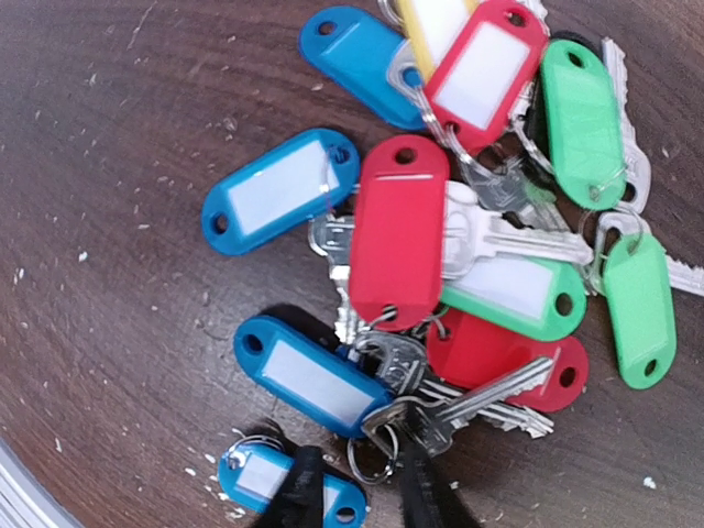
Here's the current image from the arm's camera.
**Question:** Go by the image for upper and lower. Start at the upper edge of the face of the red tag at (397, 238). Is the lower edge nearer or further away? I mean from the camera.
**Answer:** Nearer.

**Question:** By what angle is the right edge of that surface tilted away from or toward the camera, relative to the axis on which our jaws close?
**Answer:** 16° toward.

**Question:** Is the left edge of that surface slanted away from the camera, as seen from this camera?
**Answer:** Yes.

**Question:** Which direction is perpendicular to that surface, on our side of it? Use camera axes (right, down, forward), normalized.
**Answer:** (-0.30, -0.22, -0.93)

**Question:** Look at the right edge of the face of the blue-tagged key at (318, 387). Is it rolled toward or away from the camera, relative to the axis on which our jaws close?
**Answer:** Toward.

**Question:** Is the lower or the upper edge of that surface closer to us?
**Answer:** Upper.

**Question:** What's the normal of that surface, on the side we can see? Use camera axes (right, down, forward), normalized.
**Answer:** (-0.18, 0.18, -0.97)

